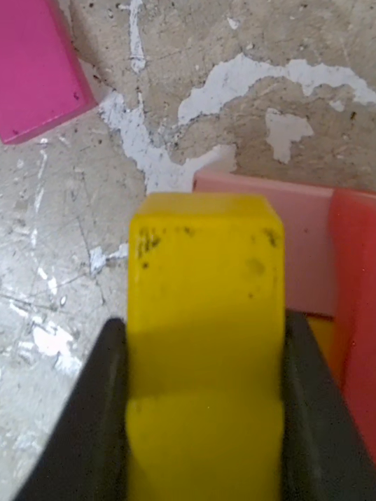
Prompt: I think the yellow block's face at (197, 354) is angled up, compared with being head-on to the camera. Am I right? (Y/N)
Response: N

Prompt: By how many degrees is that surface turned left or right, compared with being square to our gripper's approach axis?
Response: Right by 1°

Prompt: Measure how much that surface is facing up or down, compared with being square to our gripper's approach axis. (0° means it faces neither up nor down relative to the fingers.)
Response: Up by 37°

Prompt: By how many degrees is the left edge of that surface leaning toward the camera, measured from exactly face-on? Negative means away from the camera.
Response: 2

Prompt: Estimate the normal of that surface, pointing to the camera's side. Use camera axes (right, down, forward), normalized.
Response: (0.01, 0.15, -0.99)

